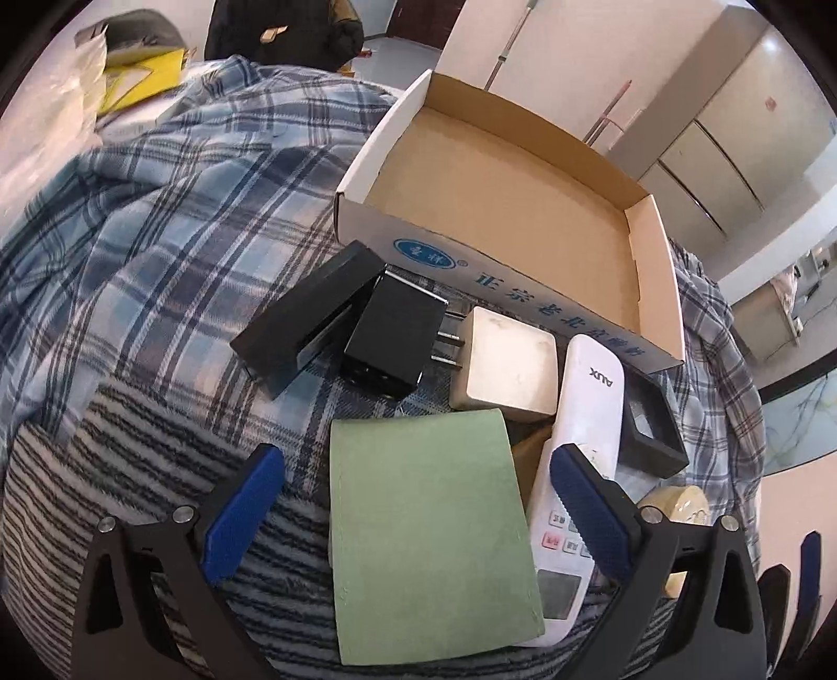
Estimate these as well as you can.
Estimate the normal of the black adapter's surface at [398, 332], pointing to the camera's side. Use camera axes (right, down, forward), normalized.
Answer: [0.33, -0.38, -0.86]
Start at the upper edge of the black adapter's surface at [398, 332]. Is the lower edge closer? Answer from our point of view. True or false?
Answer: True
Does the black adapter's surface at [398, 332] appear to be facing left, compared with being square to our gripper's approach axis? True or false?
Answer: False
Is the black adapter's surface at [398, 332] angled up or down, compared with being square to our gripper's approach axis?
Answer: Up
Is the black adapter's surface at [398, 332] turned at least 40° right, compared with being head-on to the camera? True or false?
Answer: False
